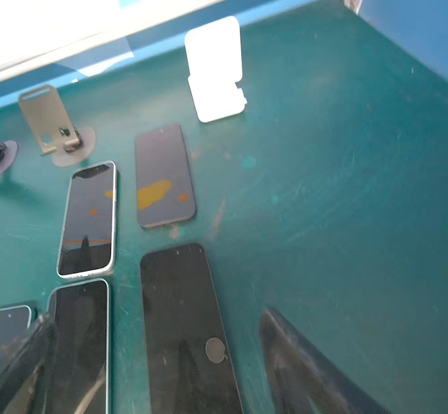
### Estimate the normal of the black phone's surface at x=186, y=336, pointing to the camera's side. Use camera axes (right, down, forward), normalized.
x=-0.04, y=-0.48, z=-0.88

